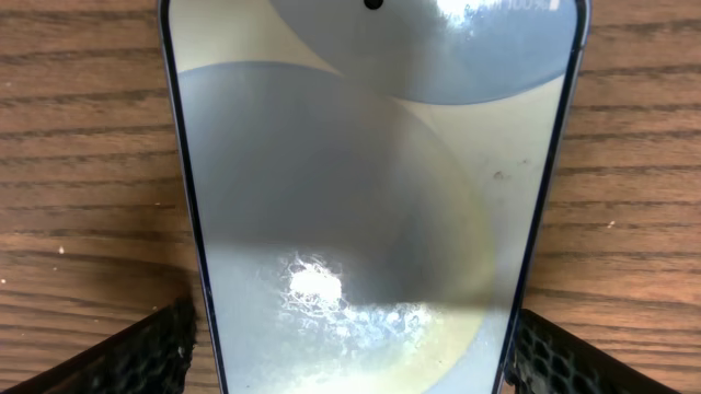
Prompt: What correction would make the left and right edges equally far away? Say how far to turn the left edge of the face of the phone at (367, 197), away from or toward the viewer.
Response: Turn it 2 degrees away from the viewer

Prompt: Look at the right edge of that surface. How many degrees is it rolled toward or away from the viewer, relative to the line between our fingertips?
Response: 0 degrees

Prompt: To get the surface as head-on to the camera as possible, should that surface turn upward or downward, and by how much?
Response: Turn it 22 degrees up

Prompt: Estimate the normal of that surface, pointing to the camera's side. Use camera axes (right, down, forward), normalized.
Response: x=-0.01, y=0.37, z=-0.93

